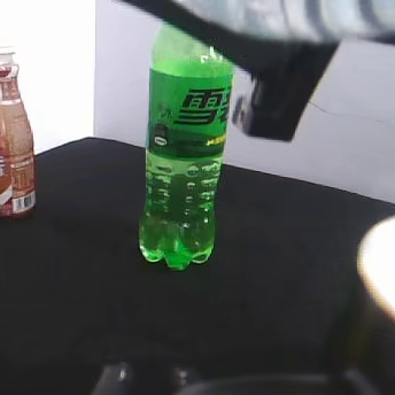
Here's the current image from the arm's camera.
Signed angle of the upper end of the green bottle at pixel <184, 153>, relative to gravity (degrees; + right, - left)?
0
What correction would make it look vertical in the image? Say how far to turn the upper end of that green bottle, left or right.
Turn it 6° left.
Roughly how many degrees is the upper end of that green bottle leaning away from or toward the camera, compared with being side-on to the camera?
24° toward the camera.
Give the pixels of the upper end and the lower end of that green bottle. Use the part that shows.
<197, 27> and <173, 269>
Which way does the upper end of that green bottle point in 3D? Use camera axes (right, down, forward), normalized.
(0.10, -0.88, -0.46)
